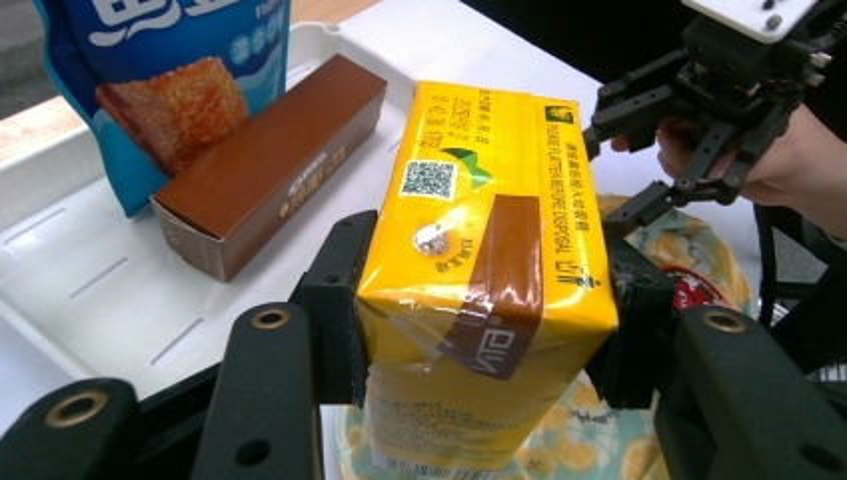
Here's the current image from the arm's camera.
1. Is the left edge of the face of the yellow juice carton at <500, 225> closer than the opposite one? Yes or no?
Yes.
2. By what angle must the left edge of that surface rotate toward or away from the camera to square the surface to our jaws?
Turn it away from the camera by 5 degrees.
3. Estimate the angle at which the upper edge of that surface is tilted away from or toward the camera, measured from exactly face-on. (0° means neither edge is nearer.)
Away from the camera by 40 degrees.
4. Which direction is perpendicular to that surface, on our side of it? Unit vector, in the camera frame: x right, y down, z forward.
[0.08, -0.60, -0.80]
